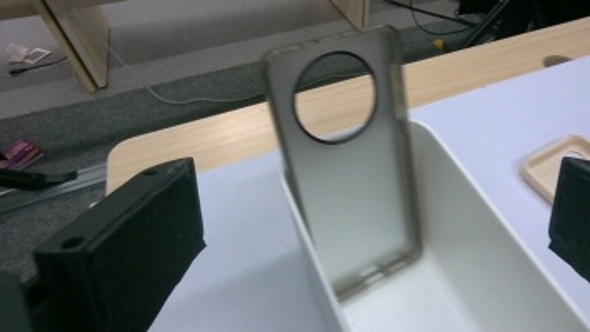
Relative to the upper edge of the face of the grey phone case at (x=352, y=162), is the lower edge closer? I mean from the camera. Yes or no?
no
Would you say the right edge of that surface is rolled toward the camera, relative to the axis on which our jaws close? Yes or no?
no
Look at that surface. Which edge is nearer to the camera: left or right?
left
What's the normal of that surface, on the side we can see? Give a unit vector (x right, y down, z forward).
(0.39, 0.29, -0.87)
